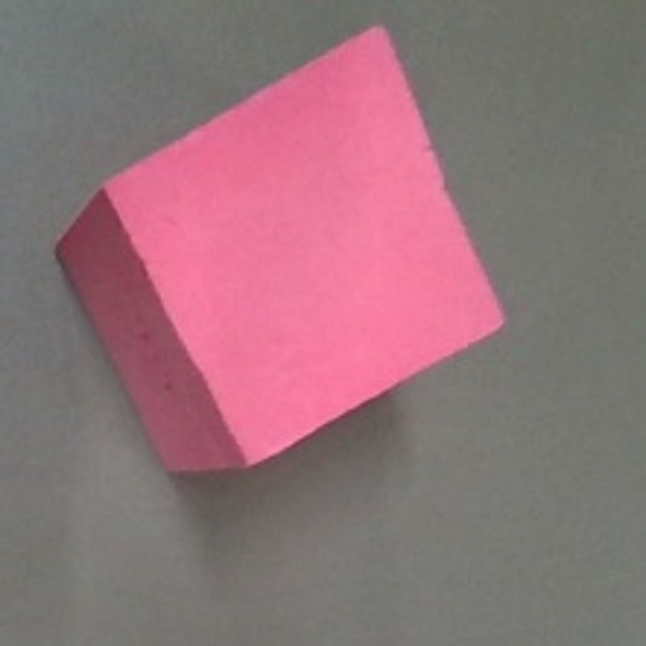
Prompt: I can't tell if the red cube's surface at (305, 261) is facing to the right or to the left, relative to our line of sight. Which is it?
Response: to the right

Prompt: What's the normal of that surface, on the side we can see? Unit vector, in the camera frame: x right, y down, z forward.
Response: [0.35, -0.09, -0.93]

